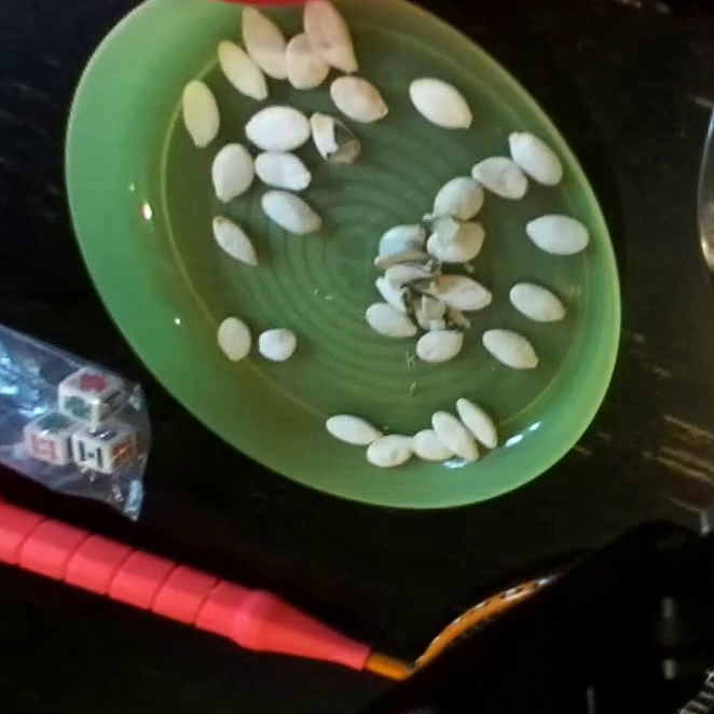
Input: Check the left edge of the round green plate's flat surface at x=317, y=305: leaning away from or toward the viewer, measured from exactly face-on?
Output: Away.
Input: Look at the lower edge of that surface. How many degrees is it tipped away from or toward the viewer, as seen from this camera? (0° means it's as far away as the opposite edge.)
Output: Away by 30°.
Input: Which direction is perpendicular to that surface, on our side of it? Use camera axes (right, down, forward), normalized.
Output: [-0.44, 0.49, -0.76]
